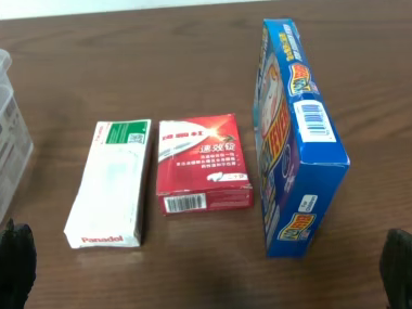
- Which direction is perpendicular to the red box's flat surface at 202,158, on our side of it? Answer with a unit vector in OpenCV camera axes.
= [-0.09, -0.68, -0.73]
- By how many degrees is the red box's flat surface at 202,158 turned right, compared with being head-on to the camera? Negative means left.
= -8
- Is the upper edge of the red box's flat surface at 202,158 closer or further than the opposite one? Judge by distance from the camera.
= Further
